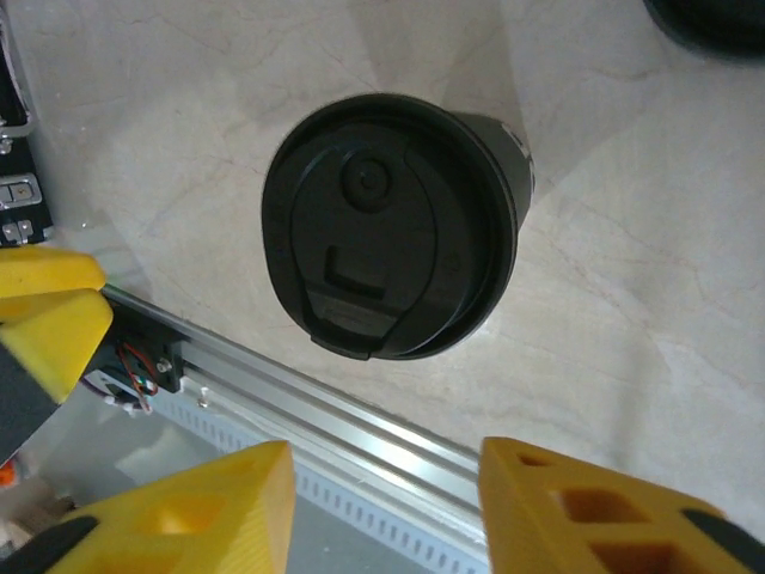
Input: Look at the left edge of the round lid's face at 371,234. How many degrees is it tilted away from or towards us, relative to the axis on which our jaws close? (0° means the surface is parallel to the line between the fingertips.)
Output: Away by 23°.
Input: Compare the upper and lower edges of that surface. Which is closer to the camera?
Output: Upper.
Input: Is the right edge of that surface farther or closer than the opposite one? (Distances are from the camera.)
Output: Closer.
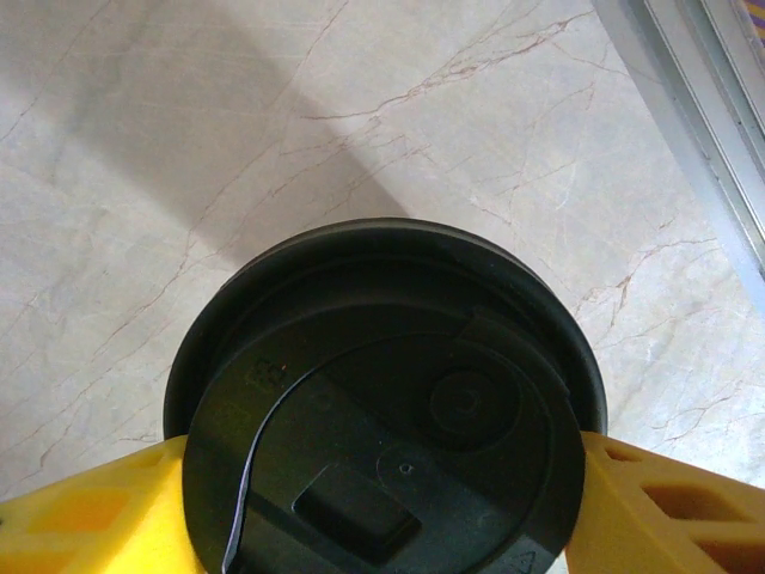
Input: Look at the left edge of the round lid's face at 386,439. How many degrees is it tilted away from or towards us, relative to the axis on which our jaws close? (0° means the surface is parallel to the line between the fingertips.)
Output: Towards by 2°.
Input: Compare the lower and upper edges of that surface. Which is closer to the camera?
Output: Upper.
